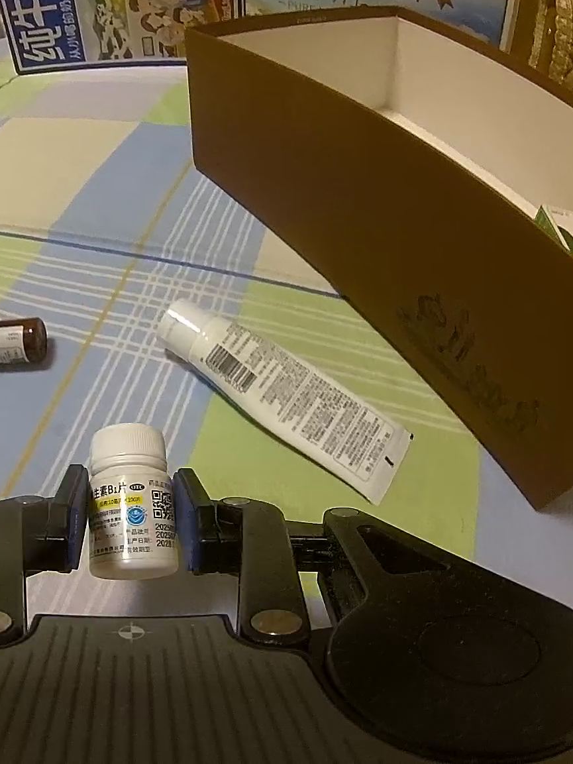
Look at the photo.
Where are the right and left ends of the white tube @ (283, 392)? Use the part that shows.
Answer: (399, 472) and (163, 314)
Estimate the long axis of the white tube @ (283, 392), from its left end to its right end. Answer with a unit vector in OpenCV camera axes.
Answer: (0.84, 0.55, 0.01)
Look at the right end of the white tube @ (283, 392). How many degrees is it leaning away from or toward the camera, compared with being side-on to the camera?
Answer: 1 degree away from the camera
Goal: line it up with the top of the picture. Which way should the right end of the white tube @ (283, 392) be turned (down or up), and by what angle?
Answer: Turn it 34 degrees up
